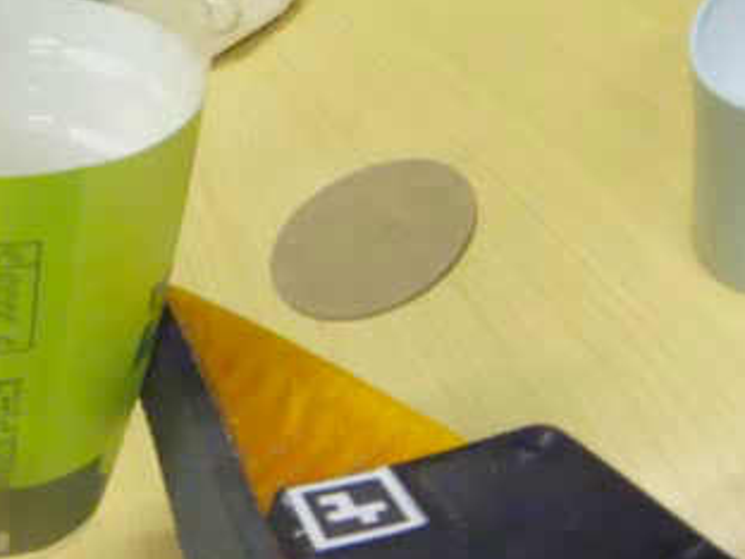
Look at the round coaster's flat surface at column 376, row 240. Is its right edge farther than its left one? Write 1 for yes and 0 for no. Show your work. Normal (right, down, forward): (-0.31, -0.60, -0.74)
Result: 0
